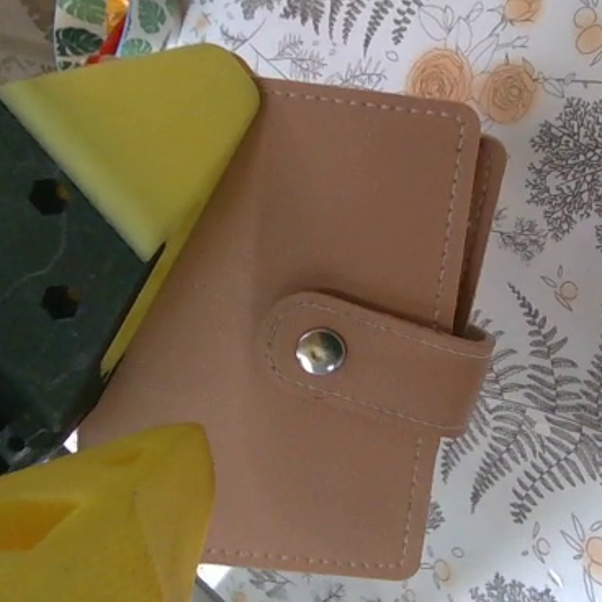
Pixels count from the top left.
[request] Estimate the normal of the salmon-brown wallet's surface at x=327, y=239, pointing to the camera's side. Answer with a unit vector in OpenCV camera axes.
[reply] x=-0.16, y=0.25, z=-0.96
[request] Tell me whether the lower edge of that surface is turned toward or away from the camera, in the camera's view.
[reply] Away
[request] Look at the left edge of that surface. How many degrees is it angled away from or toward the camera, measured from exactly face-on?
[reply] Away by 7 deg
